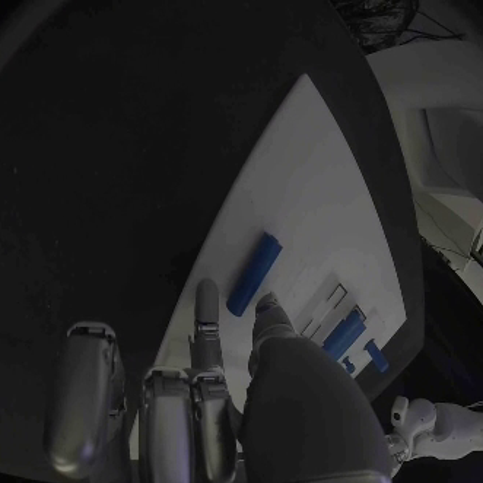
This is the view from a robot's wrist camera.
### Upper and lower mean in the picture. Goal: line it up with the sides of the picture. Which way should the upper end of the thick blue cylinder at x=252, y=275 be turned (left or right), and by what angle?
Turn it left by 30 deg

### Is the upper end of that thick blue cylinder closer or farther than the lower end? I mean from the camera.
Closer

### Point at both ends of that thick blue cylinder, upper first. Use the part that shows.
x=274, y=238 and x=231, y=312

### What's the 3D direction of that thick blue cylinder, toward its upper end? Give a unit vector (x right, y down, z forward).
x=0.55, y=-0.82, z=-0.17

